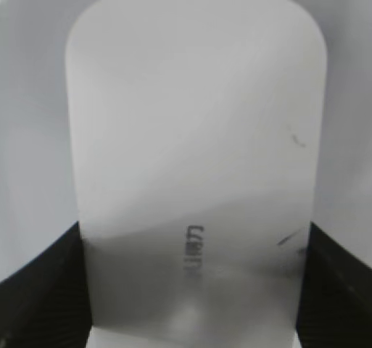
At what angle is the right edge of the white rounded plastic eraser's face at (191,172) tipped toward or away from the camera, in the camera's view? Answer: toward by 3°
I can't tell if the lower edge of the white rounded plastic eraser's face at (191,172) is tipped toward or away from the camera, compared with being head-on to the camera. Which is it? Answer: away
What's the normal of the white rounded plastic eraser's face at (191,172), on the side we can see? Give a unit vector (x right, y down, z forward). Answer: [-0.07, 0.27, -0.96]
